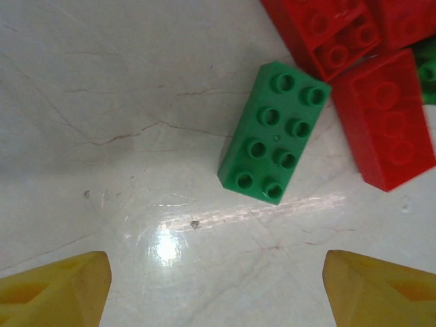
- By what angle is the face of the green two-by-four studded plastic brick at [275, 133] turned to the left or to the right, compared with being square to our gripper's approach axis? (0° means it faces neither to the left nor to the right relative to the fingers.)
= Right by 7 deg
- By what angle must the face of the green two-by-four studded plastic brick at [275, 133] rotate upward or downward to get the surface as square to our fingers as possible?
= Turn it down by 13 deg
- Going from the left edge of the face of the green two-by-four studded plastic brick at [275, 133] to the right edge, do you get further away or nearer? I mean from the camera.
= Further away
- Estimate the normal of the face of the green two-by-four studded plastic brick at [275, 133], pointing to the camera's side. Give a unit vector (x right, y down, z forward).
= (0.14, 0.23, -0.96)
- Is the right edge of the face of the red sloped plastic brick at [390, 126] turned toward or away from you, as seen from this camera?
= Away
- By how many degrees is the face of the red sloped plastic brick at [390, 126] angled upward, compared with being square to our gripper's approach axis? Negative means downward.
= 14
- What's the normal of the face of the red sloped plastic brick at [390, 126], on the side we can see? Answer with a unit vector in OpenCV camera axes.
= (0.14, 0.21, -0.97)
